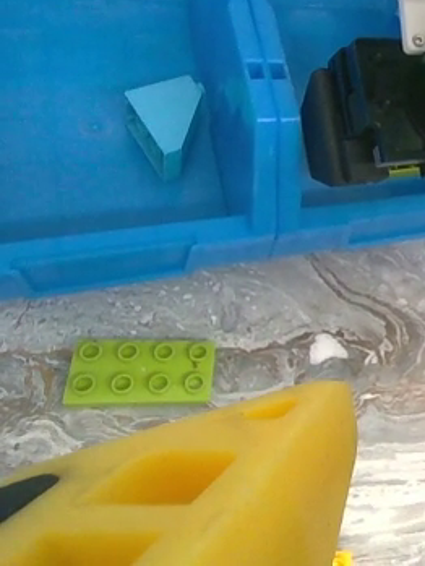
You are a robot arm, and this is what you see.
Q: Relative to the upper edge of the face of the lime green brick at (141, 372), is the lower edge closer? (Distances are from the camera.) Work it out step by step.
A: Normal (right, down, forward): x=0.05, y=-0.37, z=-0.93
Result: Yes.
